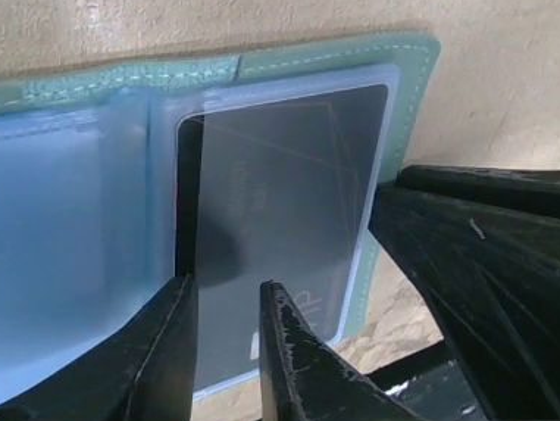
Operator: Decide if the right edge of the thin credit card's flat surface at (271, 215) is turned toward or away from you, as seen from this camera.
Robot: away
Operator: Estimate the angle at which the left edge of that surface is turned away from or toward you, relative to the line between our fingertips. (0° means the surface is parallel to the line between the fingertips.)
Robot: 29° toward
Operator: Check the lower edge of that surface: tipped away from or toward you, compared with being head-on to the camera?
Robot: away
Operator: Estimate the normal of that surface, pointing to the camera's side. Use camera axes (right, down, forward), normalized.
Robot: (0.52, 0.53, -0.67)
